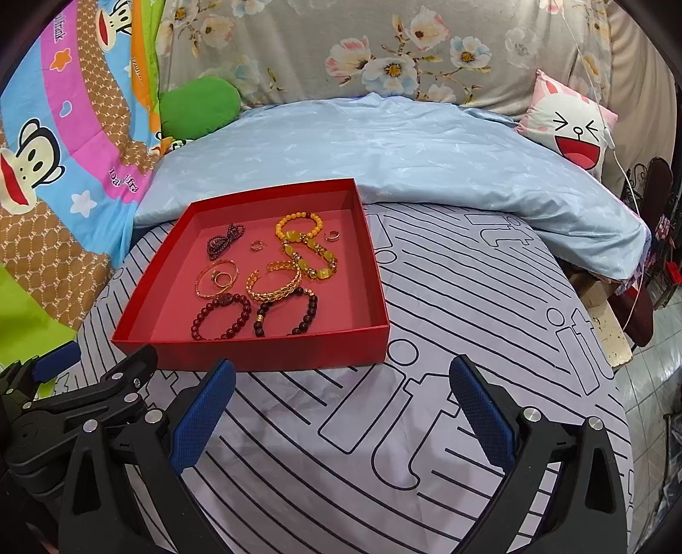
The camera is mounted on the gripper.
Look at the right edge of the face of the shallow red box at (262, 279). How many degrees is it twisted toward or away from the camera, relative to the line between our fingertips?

toward by 4°

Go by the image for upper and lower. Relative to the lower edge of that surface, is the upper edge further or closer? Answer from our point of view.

further

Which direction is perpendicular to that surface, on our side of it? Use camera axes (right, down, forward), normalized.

x=-0.06, y=-0.71, z=-0.71

